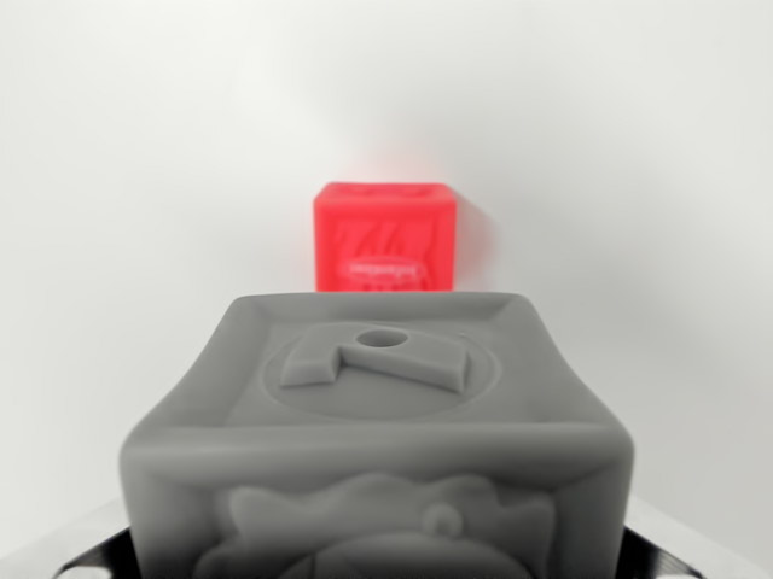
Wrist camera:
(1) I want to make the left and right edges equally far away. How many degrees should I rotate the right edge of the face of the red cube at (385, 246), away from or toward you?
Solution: turn it 1 degree away from me
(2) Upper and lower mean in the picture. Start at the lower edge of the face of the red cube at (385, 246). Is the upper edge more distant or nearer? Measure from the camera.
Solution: nearer
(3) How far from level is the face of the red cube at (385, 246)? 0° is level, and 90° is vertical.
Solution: 2 degrees
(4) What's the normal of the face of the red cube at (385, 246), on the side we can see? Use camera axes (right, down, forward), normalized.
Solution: [-0.01, 0.23, -0.97]
